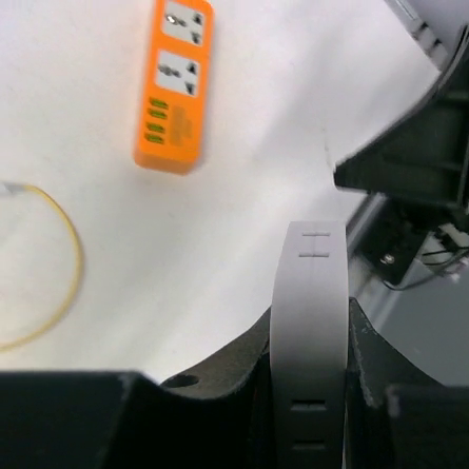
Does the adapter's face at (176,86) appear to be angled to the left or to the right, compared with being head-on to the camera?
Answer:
To the right
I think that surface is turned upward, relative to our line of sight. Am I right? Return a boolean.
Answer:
True
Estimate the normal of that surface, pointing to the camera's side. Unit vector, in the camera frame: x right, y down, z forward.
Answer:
[0.30, -0.19, -0.94]
